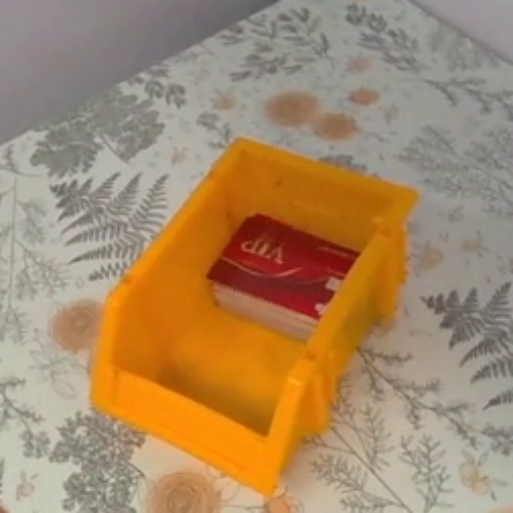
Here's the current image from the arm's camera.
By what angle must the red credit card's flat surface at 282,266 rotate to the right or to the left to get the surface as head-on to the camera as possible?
turn it 8 deg to the right
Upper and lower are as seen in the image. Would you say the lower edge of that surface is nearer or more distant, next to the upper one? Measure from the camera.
nearer
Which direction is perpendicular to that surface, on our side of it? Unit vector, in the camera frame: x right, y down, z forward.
x=-0.13, y=-0.60, z=-0.79
